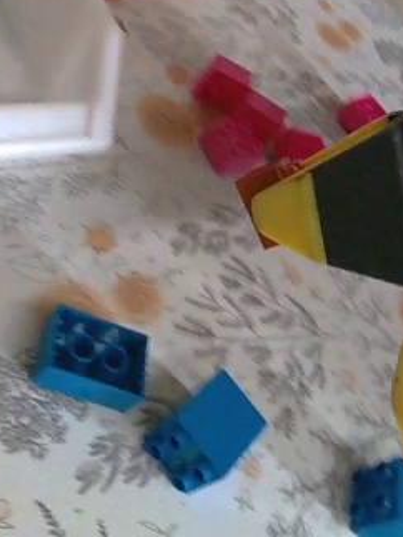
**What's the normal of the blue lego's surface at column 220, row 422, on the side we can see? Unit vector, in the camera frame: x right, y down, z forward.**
x=0.51, y=-0.46, z=-0.72

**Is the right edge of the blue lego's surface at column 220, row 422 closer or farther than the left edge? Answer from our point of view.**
farther

